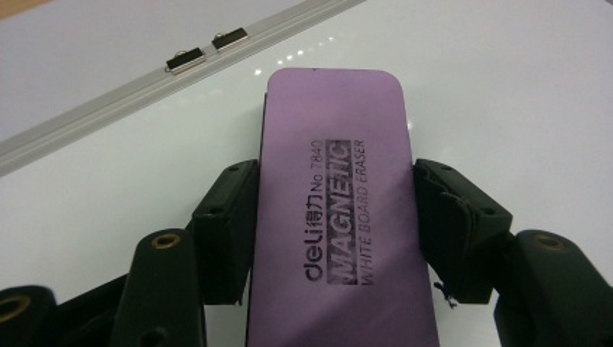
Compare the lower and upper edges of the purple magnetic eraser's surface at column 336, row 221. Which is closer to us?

the lower edge

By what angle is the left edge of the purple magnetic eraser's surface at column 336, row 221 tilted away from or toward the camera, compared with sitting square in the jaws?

2° toward the camera

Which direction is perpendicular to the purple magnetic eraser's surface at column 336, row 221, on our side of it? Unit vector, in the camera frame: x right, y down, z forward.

x=0.03, y=-0.42, z=-0.91

